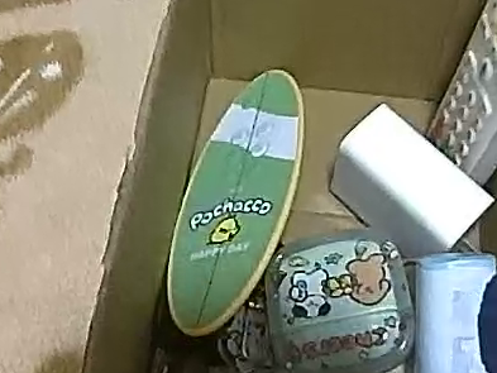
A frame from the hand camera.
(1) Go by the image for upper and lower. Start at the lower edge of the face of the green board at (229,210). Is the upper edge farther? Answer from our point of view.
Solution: Yep
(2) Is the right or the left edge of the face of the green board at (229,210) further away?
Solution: The left edge
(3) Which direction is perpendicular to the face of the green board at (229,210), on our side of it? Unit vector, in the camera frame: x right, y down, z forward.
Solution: x=-0.48, y=-0.64, z=-0.60
